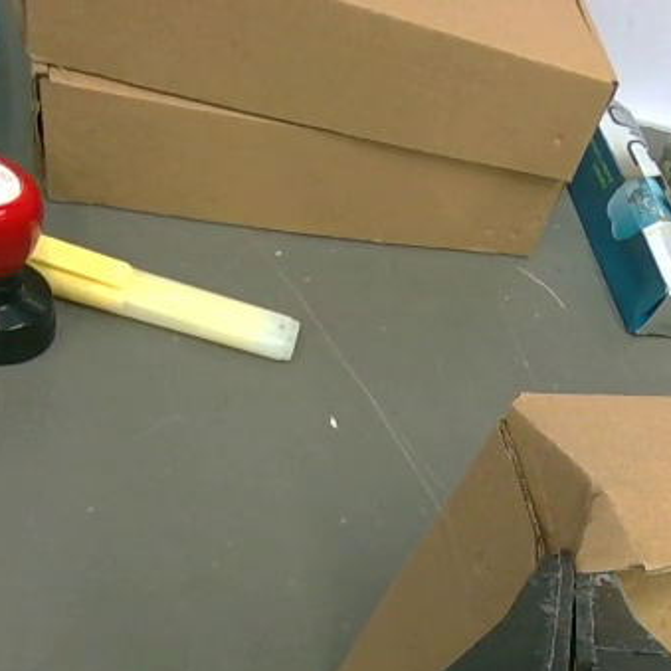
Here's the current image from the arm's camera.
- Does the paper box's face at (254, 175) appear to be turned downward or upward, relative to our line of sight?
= Downward.
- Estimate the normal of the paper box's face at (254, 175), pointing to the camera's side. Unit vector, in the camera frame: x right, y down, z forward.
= [0.16, 0.72, -0.68]
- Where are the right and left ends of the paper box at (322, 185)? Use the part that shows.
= (555, 224) and (37, 137)
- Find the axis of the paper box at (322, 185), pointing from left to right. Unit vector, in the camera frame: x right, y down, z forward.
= [0.96, 0.04, 0.28]
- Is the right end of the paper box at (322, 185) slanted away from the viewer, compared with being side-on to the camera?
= Yes.
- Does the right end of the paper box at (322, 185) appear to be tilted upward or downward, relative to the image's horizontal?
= Downward.
